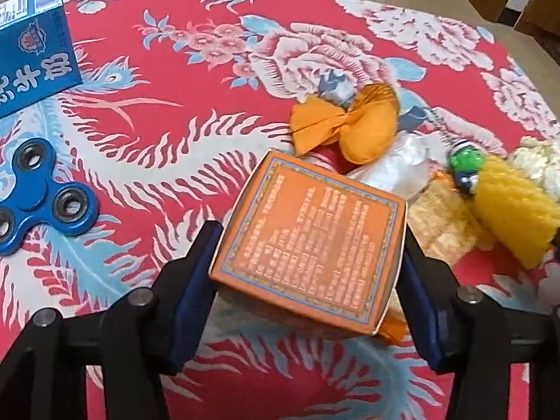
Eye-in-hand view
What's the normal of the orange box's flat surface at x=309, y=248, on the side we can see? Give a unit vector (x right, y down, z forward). [0.09, -0.43, -0.90]
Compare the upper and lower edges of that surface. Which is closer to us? the lower edge
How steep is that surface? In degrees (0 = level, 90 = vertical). 5 degrees
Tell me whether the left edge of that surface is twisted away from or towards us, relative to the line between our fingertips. towards us
